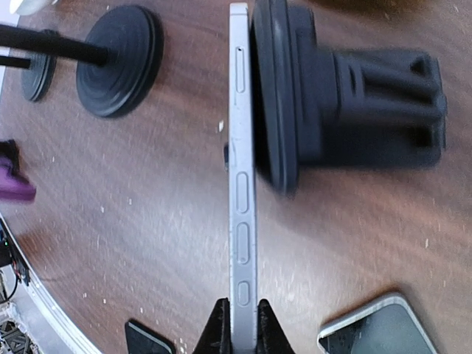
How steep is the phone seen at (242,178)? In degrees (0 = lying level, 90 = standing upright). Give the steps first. Ends: upper (238,3); lower (245,353)
Axis, lower to upper (right, down, forward): [-0.01, -0.98, 0.19]
Up: [-0.39, 0.12, -0.91]
Result: 17 deg
